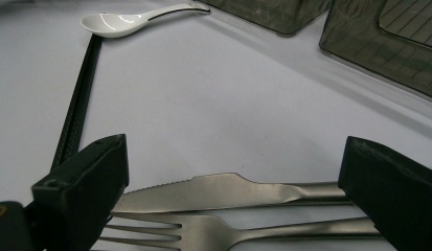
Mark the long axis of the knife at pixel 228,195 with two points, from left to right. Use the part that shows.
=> 114,199 and 348,191
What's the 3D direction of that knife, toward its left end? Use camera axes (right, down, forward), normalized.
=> [-0.99, 0.07, 0.09]
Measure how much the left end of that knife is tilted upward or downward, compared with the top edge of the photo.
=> down by 2°
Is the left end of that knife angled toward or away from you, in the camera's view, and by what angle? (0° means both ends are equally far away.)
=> away by 4°
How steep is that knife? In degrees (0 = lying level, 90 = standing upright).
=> 1°
